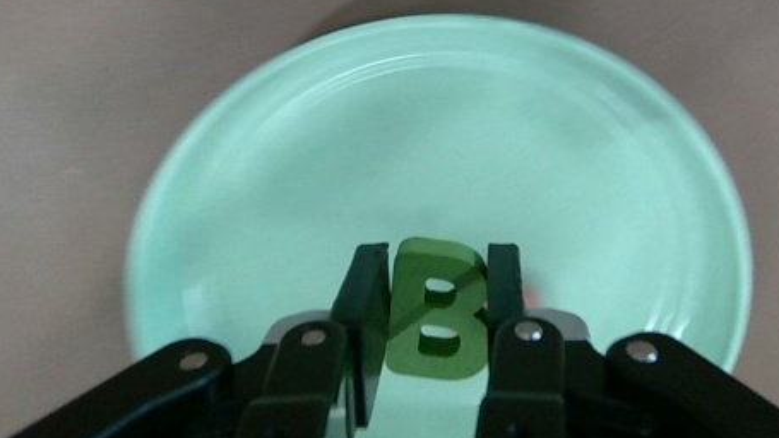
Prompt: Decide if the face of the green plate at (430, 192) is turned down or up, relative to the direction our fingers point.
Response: Down.

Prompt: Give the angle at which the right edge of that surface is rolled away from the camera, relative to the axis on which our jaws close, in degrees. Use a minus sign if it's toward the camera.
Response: 1

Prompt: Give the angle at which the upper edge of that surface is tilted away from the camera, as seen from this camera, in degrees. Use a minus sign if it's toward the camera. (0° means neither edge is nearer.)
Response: -29

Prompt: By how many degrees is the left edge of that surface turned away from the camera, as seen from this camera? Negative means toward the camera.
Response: 3

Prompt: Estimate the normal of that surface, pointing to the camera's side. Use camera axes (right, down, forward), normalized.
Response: [-0.09, 0.51, -0.86]

